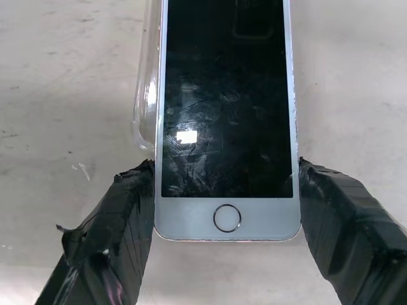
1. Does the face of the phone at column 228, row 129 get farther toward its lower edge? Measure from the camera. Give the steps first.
Normal (right, down, forward): x=-0.02, y=-0.12, z=-0.99
Result: no
